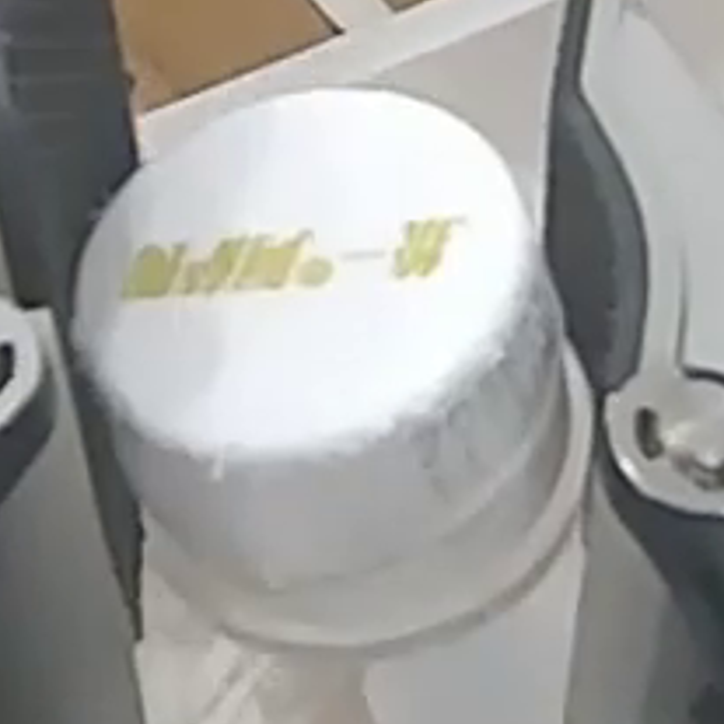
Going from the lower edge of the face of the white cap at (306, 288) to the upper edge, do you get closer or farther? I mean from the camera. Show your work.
Normal (right, down, forward): [-0.13, -0.52, -0.84]
Result: Farther

